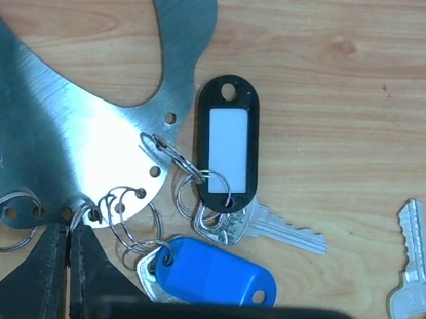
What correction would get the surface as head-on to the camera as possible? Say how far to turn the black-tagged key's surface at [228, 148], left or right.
turn it left by 20°
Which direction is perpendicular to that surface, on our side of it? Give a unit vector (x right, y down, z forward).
(0.31, 0.01, -0.95)
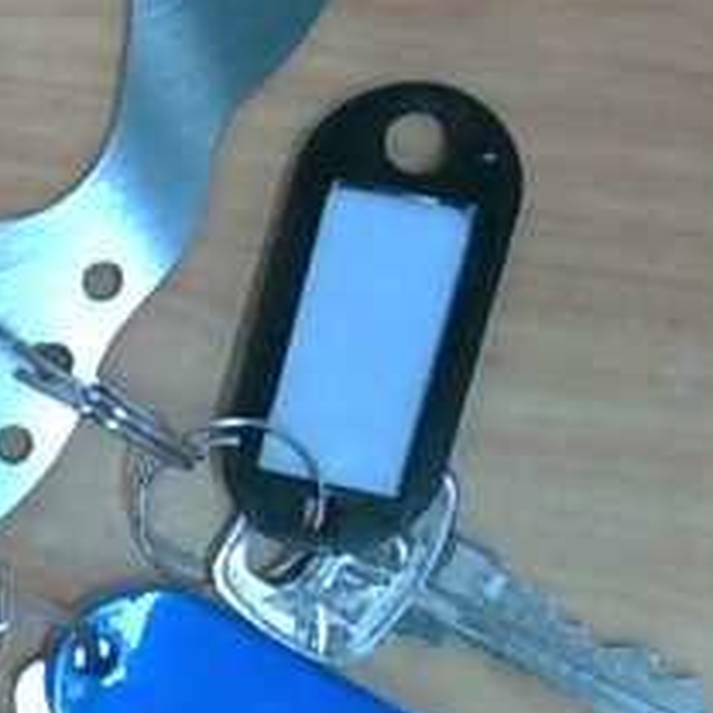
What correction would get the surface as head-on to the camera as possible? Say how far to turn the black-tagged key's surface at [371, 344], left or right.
turn it left by 14°
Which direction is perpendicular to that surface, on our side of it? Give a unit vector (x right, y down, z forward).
(0.24, -0.01, -0.97)
